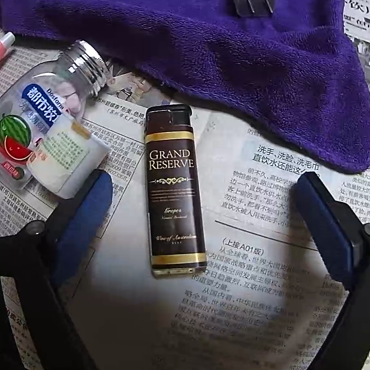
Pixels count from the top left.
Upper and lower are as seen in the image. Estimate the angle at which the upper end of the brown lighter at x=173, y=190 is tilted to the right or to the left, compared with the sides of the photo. Left by 3°
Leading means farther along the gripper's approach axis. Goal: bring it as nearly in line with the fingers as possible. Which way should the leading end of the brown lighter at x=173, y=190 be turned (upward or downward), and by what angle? Turn it down by 43°
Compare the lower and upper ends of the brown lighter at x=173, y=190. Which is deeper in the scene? Upper
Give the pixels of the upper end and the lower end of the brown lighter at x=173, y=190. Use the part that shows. x=169, y=104 and x=179, y=275
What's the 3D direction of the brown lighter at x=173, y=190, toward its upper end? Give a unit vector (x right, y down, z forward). x=-0.07, y=-0.96, z=0.26
